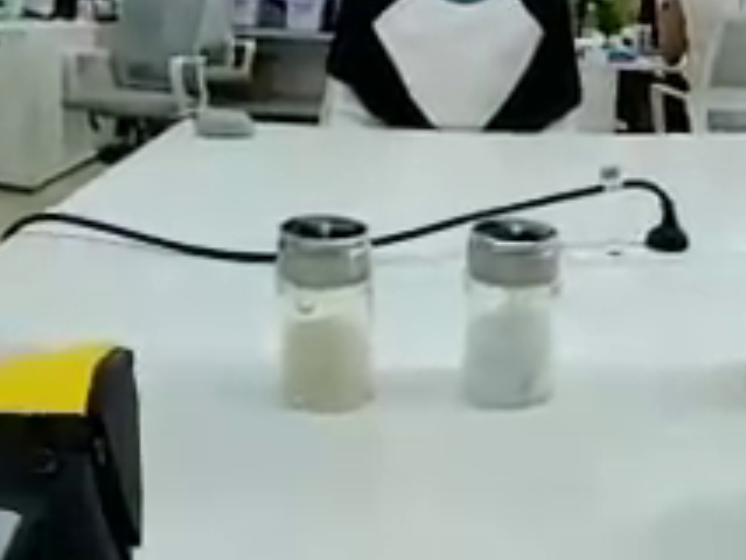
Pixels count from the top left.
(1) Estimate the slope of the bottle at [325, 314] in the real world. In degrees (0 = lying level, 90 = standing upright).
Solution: 89°
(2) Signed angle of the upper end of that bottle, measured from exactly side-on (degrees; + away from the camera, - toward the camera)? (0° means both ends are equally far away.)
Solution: -24
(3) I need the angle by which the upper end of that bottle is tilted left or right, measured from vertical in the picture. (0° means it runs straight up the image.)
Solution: 0°
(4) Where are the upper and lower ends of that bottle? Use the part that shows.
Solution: [325, 217] and [327, 410]
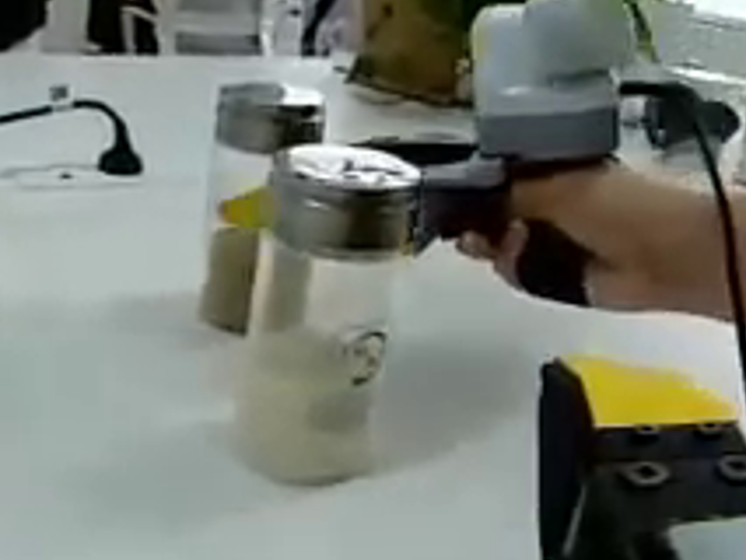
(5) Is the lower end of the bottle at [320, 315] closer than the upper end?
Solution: nope
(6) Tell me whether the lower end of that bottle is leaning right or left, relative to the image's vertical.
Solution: left
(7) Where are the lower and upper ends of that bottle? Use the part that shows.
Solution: [289, 482] and [346, 146]
